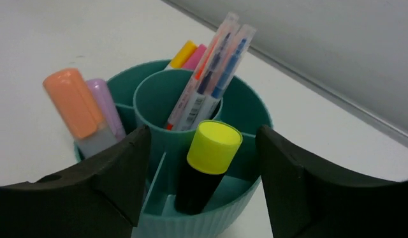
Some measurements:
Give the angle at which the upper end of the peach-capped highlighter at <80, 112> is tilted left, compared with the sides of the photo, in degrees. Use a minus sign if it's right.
28

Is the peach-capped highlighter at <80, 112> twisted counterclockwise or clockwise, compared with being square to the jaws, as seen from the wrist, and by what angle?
30 degrees counterclockwise.

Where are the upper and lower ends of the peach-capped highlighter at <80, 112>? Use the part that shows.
<58, 71> and <100, 151>

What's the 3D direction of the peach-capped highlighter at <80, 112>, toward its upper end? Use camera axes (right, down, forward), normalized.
x=-0.41, y=-0.89, z=-0.21

